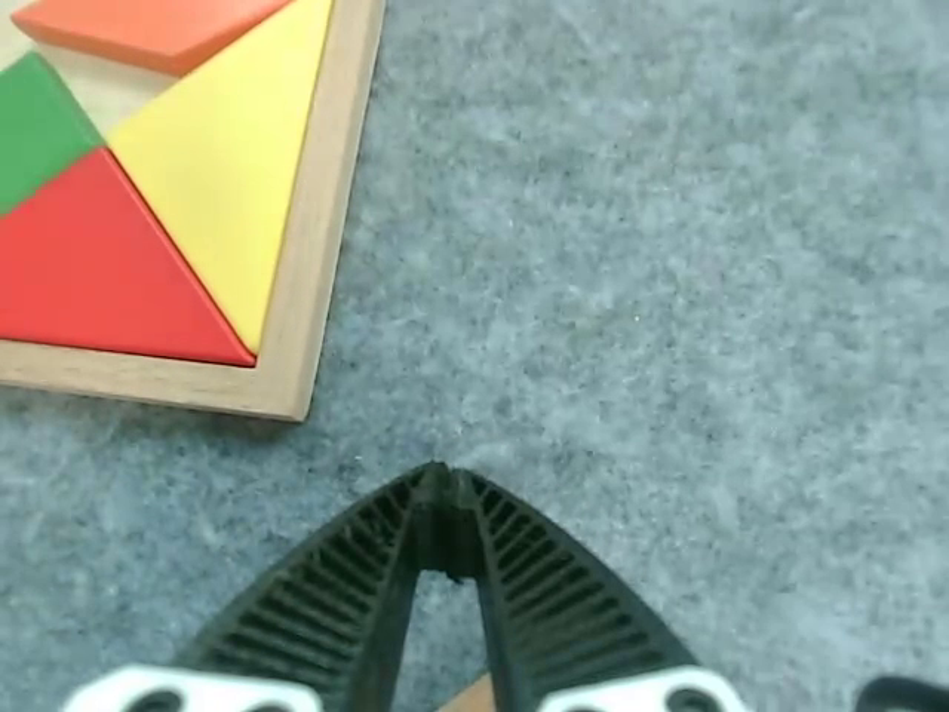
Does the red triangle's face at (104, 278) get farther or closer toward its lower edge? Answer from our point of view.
Closer.
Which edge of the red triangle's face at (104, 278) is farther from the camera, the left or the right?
The left edge.
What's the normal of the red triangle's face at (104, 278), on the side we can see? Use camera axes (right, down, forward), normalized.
x=-0.12, y=-0.20, z=-0.97
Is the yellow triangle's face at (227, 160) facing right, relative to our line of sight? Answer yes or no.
No.
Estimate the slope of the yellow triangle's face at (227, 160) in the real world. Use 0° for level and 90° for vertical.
1 deg.
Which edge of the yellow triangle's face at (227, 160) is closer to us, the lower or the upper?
The lower edge.
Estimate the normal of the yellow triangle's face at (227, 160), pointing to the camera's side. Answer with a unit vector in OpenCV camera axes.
x=-0.10, y=-0.22, z=-0.97
